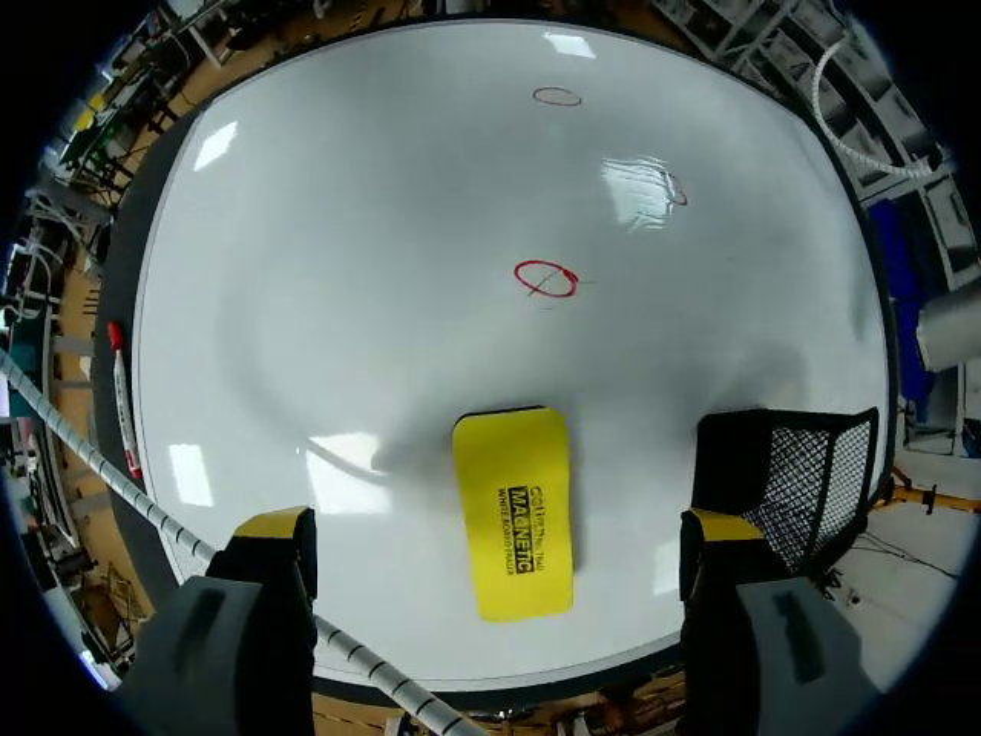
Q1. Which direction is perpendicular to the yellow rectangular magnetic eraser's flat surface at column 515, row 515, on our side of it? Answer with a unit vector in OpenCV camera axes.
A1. x=0.03, y=-0.07, z=-1.00

